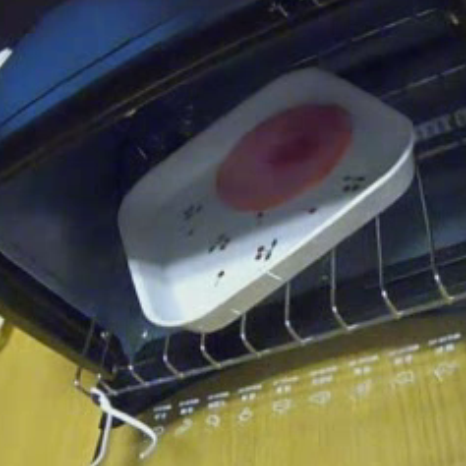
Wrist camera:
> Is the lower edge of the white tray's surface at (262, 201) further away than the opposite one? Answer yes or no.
No
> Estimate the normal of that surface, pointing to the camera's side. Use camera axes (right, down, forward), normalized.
[-0.57, -0.60, -0.56]
